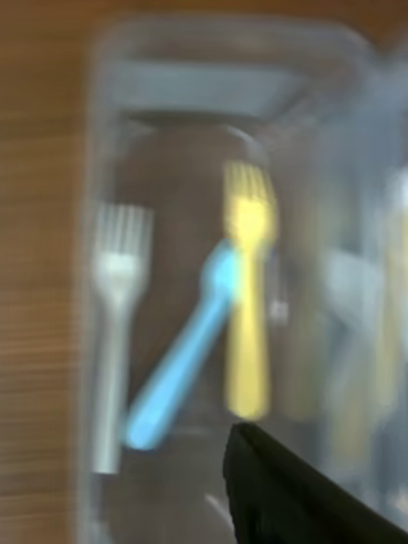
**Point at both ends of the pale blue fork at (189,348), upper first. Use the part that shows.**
(241,248) and (135,449)

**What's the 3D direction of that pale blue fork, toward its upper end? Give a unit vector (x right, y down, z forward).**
(0.45, -0.88, 0.15)

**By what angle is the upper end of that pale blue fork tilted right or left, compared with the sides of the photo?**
28° right.

